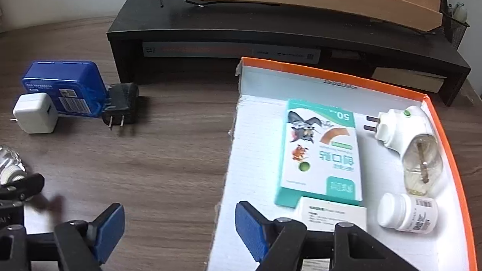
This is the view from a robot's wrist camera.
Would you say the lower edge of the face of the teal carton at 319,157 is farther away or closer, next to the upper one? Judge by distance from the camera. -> Closer.
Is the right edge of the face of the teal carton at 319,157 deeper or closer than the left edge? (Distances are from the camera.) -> Deeper.
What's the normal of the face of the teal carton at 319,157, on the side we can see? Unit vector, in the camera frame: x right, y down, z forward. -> x=0.09, y=-0.63, z=-0.77
